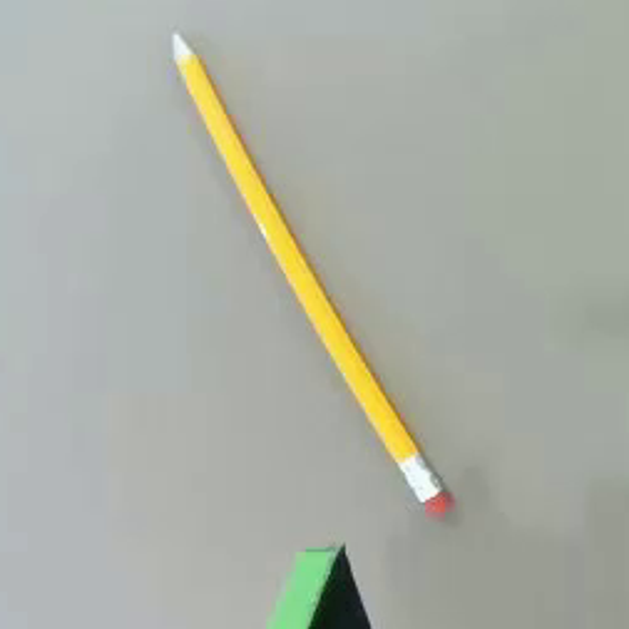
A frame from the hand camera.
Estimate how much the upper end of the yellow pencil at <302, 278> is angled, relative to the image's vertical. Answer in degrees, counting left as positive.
29
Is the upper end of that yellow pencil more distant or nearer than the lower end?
more distant
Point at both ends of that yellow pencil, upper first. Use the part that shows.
<174, 36> and <442, 514>
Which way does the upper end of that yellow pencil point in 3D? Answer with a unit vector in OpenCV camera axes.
[-0.47, -0.83, 0.30]
